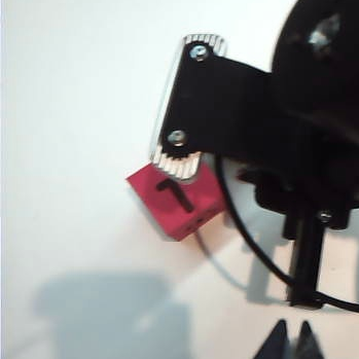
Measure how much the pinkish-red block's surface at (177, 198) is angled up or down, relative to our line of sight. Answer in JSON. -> {"direction": "up", "degrees": 9}
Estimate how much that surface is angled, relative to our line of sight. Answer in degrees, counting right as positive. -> -12
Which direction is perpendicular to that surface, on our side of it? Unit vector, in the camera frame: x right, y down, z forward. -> [-0.20, -0.20, -0.96]
